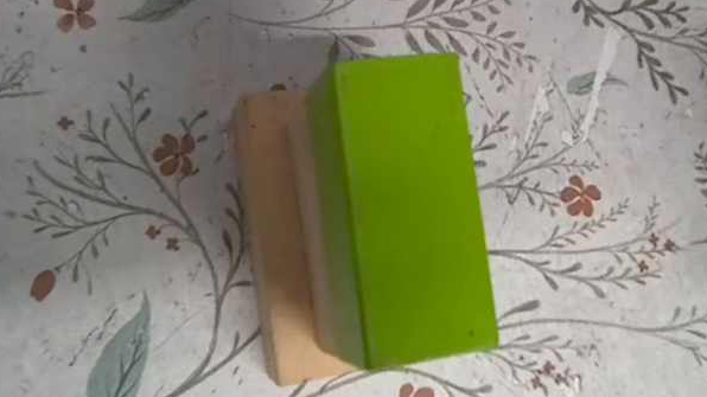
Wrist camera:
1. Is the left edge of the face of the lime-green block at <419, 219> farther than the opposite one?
no
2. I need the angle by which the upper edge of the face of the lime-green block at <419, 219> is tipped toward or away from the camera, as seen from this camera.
5° away
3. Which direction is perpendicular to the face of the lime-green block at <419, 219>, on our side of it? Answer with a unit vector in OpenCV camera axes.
[0.21, -0.10, -0.97]
